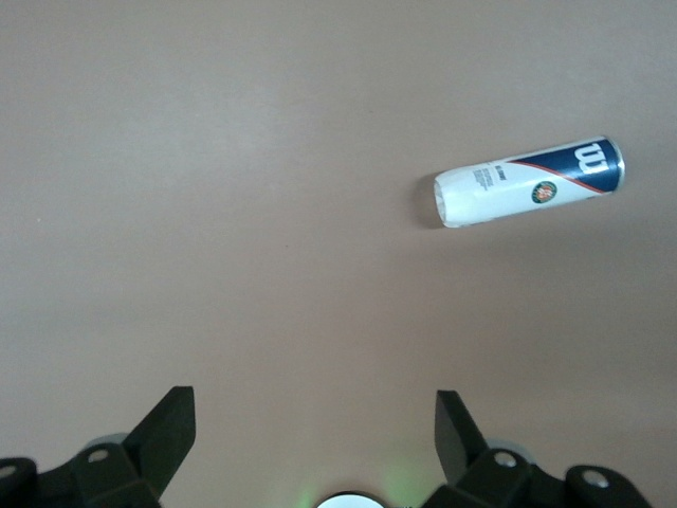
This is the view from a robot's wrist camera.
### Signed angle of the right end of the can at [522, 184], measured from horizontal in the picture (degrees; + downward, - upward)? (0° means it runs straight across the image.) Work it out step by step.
Ends: right [624, 163]; left [436, 202]
Result: -12

